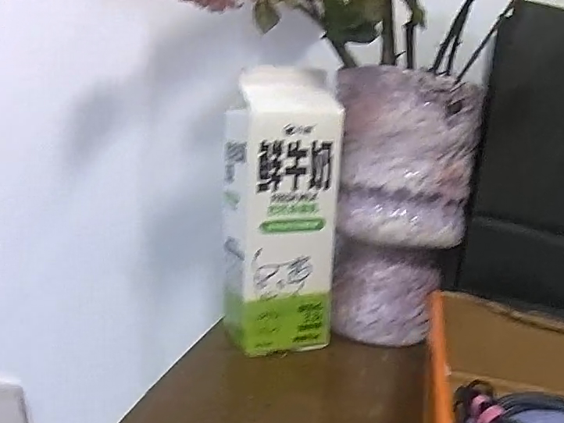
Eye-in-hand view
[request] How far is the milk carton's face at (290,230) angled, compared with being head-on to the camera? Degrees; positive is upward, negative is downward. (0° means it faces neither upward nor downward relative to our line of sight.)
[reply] -11
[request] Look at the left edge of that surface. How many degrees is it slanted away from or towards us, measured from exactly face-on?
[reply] Towards us by 21 degrees.
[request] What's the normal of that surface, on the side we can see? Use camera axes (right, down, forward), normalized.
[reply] x=0.33, y=0.15, z=-0.93
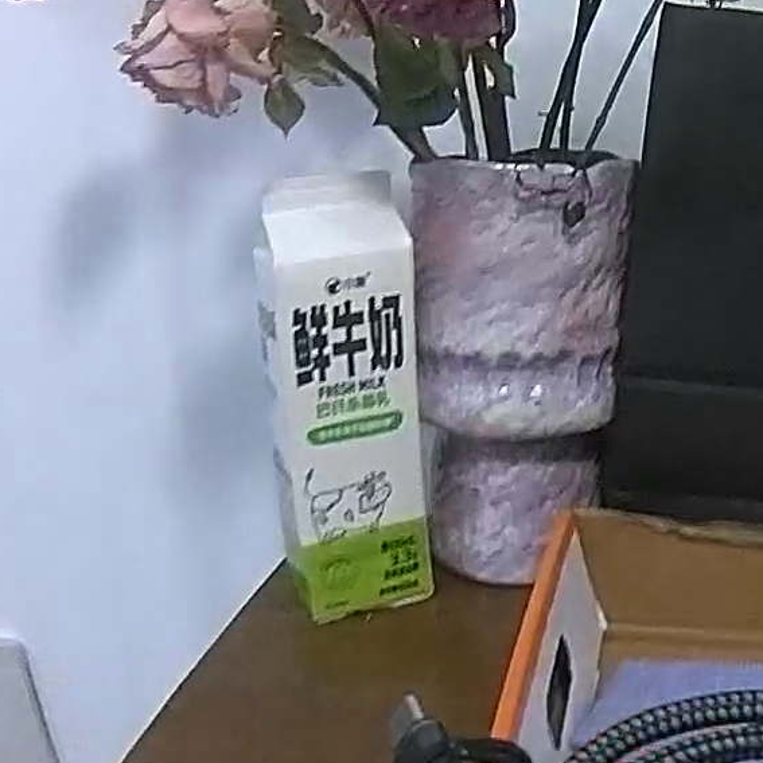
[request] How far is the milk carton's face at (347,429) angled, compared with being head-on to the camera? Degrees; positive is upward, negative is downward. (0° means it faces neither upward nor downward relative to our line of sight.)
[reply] -16
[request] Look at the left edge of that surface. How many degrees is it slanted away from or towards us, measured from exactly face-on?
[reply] Towards us by 14 degrees.
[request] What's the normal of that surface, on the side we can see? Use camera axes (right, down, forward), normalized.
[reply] x=0.26, y=0.23, z=-0.94
